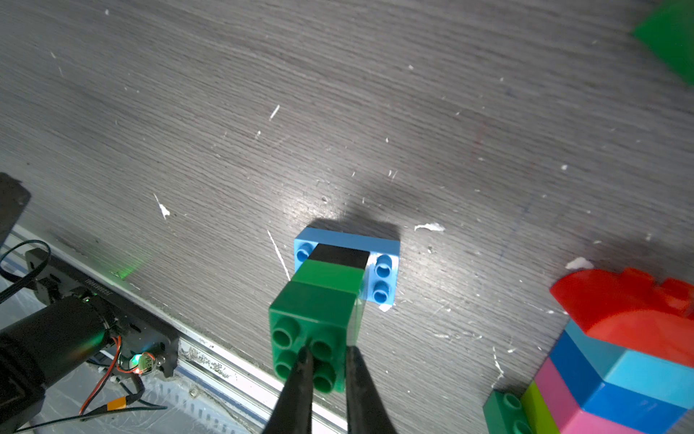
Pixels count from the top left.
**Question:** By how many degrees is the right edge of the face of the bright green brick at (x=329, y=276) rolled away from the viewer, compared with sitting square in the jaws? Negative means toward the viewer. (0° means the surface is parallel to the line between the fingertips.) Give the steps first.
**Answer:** Normal (right, down, forward): [0.03, -0.92, -0.38]
Line between the fingertips: [1.00, 0.01, 0.05]
Result: 0

